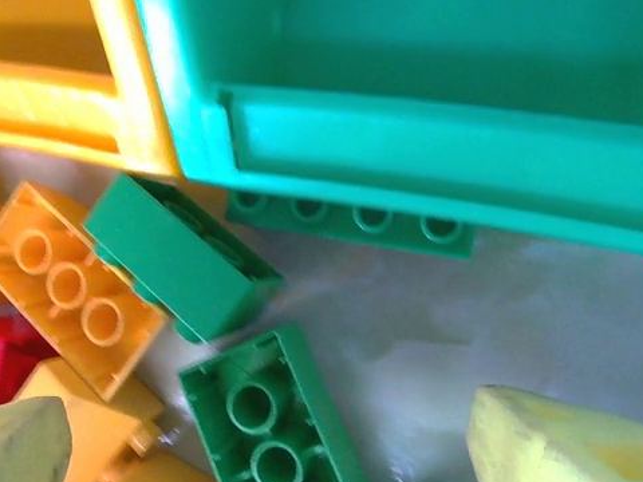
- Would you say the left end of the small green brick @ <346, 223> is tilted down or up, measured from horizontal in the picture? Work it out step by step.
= Ends: left <227, 205>; right <473, 242>
Result: up
